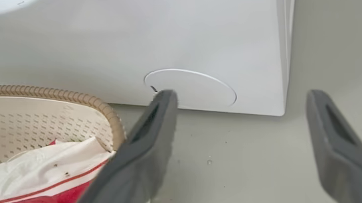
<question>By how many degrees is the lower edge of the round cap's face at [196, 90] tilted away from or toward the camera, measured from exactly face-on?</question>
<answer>Away from the camera by 64 deg.</answer>
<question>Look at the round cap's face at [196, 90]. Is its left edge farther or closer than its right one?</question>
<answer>Farther.</answer>
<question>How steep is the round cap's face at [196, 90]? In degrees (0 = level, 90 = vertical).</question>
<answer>89 deg.</answer>
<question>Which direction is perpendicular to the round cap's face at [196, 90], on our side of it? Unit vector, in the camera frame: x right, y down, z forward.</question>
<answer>x=-0.21, y=0.90, z=-0.39</answer>
